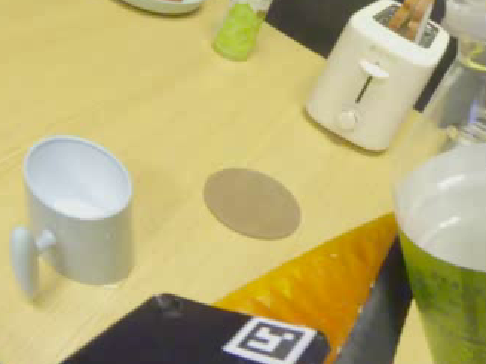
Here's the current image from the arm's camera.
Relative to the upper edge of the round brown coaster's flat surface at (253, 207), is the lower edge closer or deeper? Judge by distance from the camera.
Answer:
Closer.
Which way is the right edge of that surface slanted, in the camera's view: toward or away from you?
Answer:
Away from me.
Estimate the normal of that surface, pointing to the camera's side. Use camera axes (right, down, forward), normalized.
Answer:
x=0.28, y=-0.72, z=-0.63
